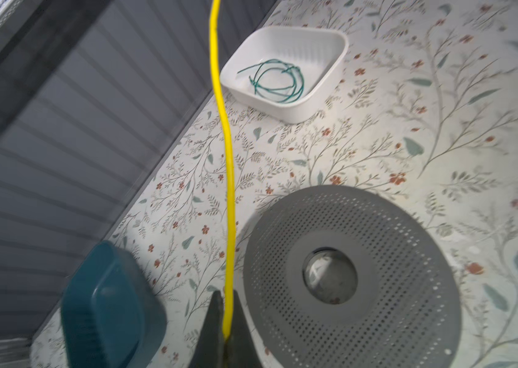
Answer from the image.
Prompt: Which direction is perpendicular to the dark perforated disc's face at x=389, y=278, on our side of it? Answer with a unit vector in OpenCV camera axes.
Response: x=-0.34, y=-0.43, z=-0.83

